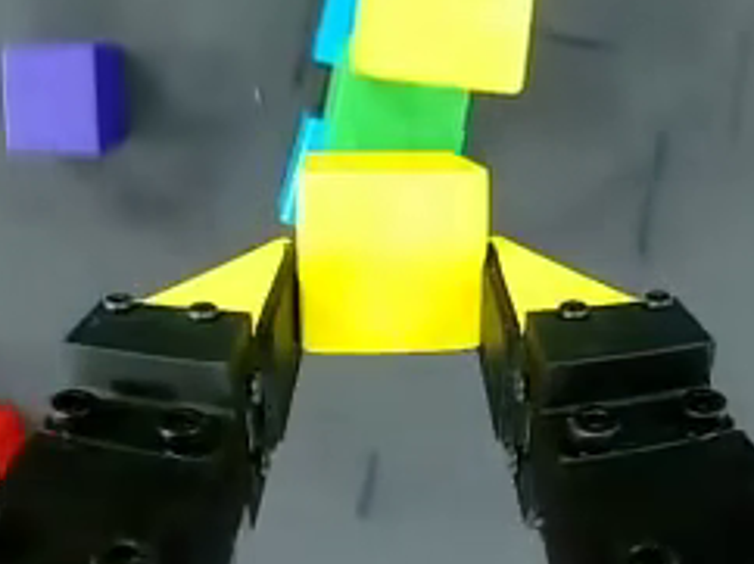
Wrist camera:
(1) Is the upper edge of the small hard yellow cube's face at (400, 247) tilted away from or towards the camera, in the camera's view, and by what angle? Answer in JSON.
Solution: {"direction": "towards", "degrees": 9}
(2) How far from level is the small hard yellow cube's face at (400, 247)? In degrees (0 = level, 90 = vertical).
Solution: 9 degrees
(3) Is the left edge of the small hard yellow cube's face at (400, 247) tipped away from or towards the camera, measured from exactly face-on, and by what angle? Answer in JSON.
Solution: {"direction": "towards", "degrees": 4}
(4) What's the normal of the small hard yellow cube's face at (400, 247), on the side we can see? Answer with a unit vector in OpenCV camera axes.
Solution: x=0.03, y=0.20, z=-0.98
